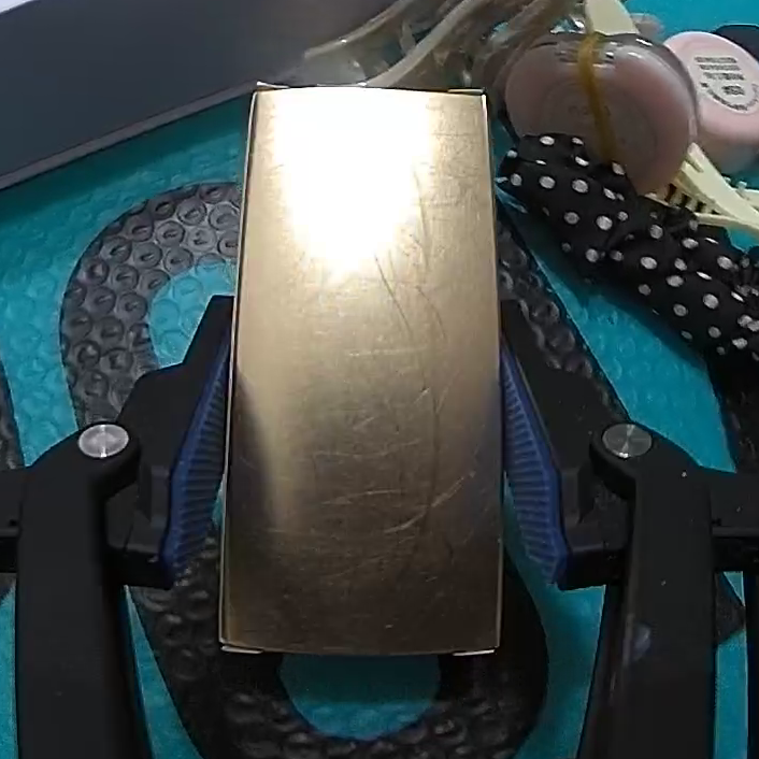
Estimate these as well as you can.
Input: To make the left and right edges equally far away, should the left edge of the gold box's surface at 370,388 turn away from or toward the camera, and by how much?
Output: Turn it away from the camera by 3 degrees
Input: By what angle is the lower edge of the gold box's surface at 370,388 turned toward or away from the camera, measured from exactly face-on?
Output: Toward the camera by 4 degrees
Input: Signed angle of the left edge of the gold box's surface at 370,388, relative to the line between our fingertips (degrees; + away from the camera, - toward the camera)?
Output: 0
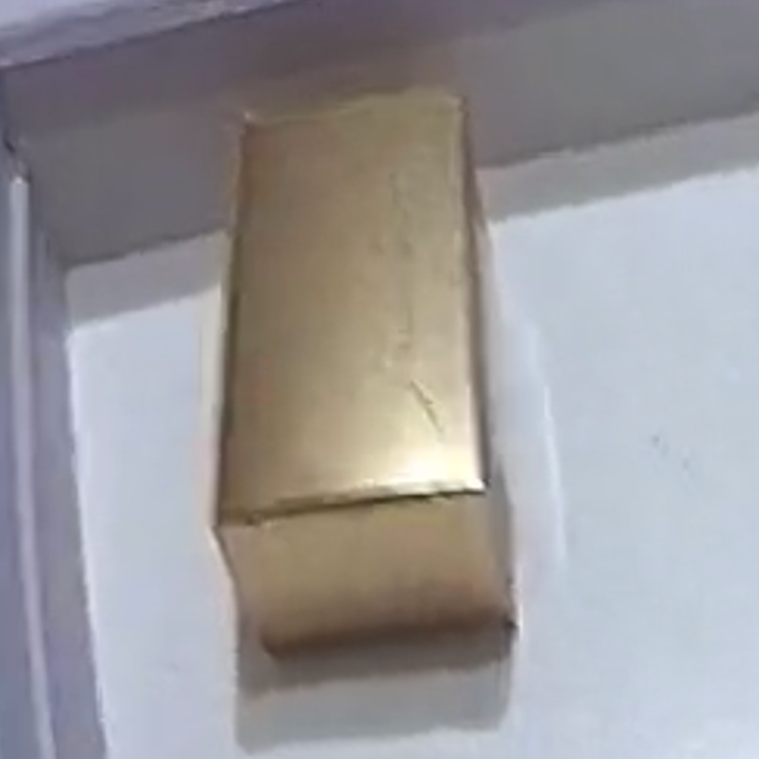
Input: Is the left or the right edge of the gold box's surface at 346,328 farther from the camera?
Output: The left edge
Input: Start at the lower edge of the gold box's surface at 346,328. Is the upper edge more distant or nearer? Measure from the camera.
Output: More distant
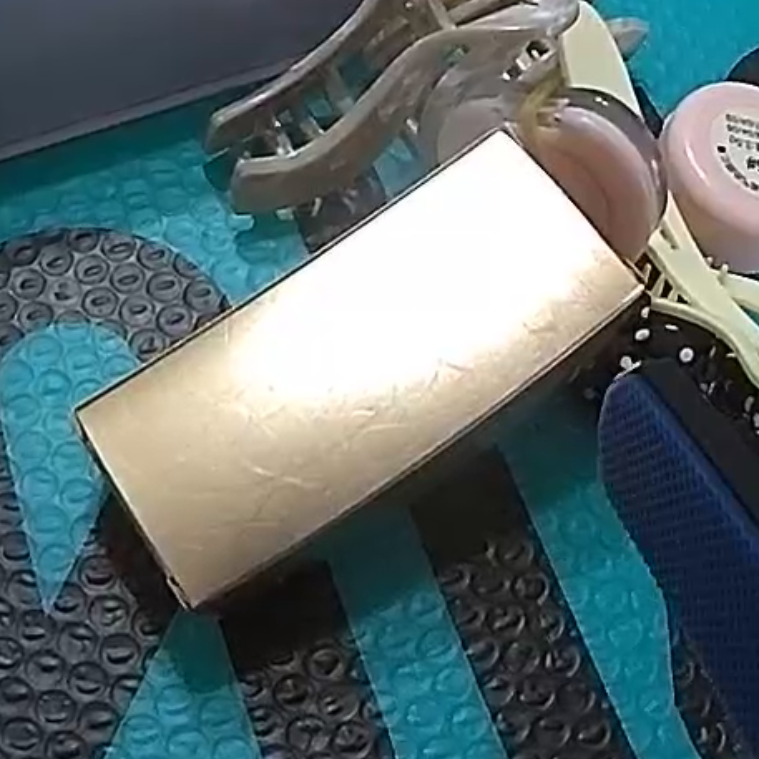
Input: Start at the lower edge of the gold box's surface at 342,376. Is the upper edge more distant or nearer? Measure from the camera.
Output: More distant
